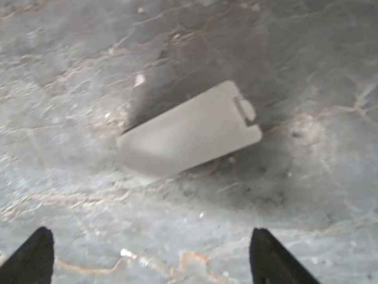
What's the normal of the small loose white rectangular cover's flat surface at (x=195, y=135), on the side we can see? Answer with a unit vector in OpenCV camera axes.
x=-0.24, y=0.47, z=-0.85
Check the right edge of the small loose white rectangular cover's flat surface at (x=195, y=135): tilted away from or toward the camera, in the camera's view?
toward
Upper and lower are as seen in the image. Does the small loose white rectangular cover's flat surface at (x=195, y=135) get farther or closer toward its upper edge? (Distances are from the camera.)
closer
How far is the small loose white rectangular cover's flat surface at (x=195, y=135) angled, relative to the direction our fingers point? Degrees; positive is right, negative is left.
-22
